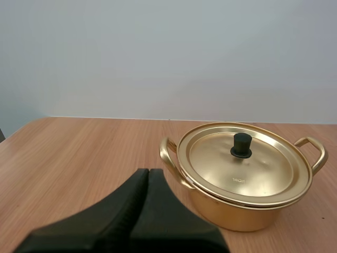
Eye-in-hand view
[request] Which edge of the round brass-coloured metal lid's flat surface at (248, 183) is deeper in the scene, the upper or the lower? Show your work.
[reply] Normal (right, down, forward): x=0.02, y=-0.87, z=-0.50
Result: the upper edge
